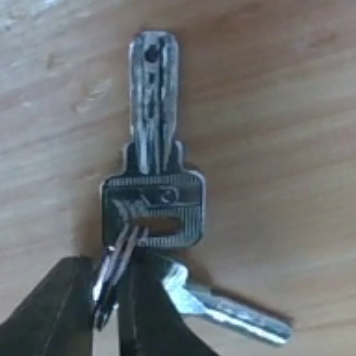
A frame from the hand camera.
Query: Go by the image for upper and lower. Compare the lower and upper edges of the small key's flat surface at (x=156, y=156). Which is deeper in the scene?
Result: lower
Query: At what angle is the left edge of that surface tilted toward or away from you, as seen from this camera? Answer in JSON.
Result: {"direction": "away", "degrees": 7}
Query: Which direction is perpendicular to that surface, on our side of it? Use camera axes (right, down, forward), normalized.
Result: (-0.08, 0.52, -0.85)
